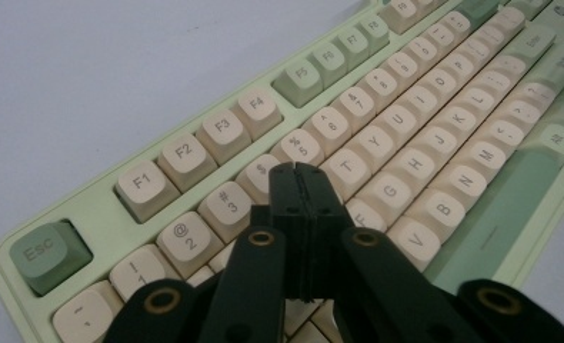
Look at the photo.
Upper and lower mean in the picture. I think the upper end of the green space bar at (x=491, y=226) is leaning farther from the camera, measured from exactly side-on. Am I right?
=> Yes.
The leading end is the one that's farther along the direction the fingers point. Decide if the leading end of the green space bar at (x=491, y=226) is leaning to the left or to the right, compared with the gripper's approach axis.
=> Right.
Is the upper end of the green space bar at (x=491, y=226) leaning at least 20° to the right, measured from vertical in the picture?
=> Yes.
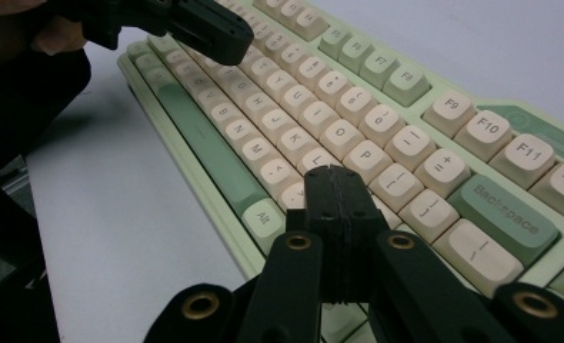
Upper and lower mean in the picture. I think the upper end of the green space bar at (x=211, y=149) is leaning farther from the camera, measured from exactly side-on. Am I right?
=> Yes.
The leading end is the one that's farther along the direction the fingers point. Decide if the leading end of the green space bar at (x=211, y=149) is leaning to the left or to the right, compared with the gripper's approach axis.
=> Left.
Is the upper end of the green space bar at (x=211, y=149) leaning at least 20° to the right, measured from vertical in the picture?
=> No.
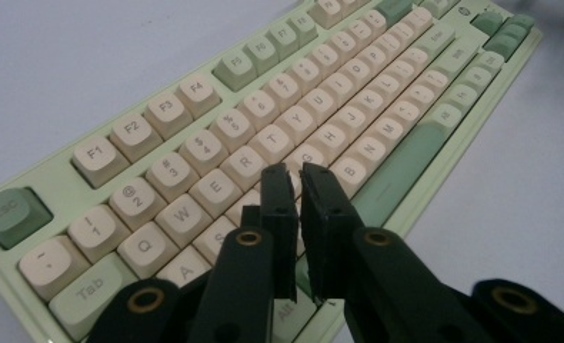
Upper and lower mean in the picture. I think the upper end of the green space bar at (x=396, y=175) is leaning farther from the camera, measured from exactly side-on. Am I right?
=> Yes.
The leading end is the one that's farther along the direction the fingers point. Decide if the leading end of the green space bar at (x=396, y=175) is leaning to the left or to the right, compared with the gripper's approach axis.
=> Right.
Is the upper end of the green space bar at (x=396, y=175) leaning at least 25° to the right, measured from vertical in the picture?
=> Yes.
